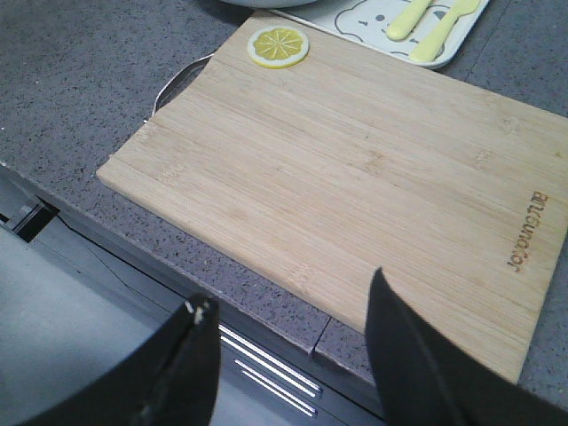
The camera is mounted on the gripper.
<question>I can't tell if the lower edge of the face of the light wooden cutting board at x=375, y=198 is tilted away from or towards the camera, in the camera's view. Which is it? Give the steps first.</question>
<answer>Normal (right, down, forward): (-0.04, -0.50, -0.87)
Result: Towards the camera.</answer>
